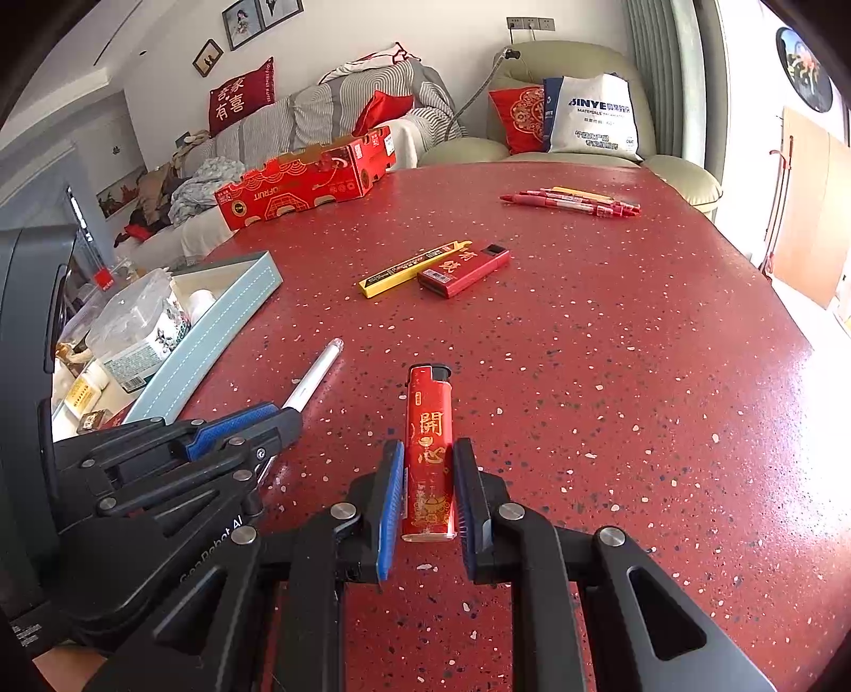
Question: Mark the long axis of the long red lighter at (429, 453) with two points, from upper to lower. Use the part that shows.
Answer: (429, 364) and (429, 541)

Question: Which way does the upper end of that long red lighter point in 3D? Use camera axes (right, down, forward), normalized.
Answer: [0.01, -0.72, 0.69]

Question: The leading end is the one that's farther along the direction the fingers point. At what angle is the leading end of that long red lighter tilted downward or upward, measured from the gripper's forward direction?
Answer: Up by 35 degrees.

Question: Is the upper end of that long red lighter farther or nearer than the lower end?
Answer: Farther.

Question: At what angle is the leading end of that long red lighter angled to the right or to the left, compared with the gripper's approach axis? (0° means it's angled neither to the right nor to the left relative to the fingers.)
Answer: 0 degrees.

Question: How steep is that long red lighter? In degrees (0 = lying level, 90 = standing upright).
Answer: 3 degrees.

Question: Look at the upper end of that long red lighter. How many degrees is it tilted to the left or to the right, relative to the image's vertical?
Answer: 0 degrees.

